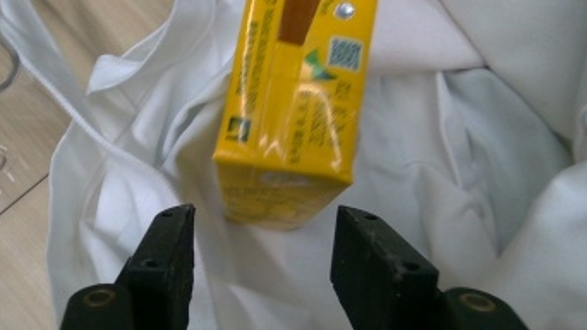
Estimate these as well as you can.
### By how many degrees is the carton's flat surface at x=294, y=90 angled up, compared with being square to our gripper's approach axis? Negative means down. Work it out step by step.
Normal (right, down, forward): [0.14, -0.27, -0.95]
Fingers: [-0.17, -0.20, 0.96]
Result: 28

